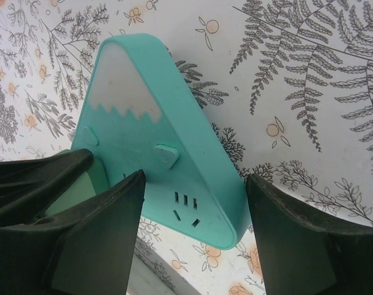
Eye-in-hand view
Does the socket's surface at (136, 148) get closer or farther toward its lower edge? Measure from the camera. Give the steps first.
Normal (right, down, forward): x=-0.53, y=0.36, z=-0.76
Result: Farther
